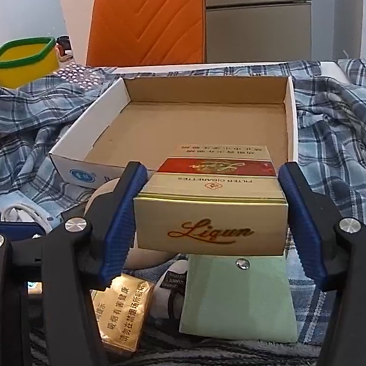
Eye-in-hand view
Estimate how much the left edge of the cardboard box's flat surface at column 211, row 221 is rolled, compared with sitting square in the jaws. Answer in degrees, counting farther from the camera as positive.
4
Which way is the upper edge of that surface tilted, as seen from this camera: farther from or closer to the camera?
closer
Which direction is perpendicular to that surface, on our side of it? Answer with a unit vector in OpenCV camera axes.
(-0.17, 0.34, -0.92)
